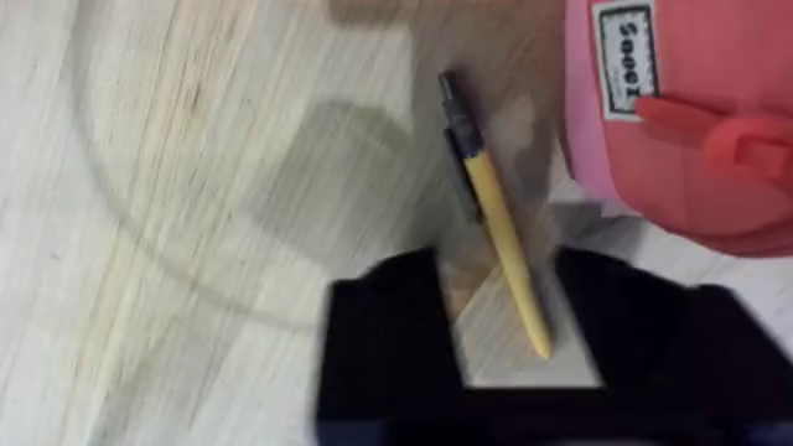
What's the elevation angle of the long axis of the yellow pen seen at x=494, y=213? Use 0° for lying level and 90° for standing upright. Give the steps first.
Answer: Ends: upper x=443, y=72; lower x=547, y=357
Axis, lower to upper (right, down, forward): [-0.39, -0.84, -0.37]
Up: [0.03, 0.39, -0.92]
Result: 0°.
